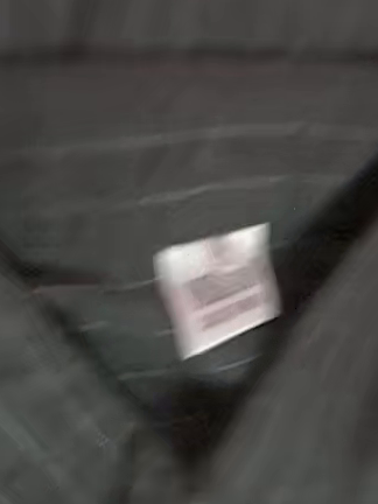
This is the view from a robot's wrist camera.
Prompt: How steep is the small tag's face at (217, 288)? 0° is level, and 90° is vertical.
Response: 3 degrees

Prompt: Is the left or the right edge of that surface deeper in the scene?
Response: right

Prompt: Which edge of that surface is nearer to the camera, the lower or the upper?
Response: upper

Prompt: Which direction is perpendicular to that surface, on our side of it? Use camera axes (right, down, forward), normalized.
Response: (0.59, 0.18, -0.79)

